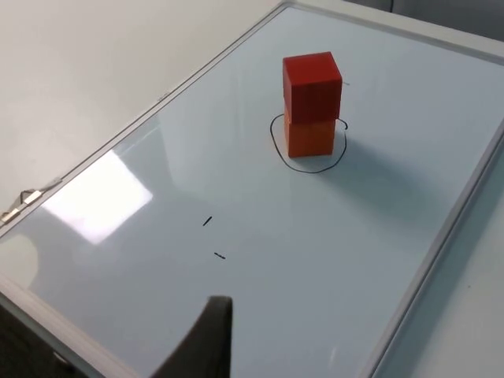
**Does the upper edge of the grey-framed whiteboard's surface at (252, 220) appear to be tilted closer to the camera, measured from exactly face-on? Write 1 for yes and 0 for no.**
0

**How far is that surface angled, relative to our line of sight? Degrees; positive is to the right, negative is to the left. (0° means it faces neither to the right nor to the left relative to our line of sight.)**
-5

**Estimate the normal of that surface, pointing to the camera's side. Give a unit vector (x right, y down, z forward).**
[-0.07, -0.67, -0.74]

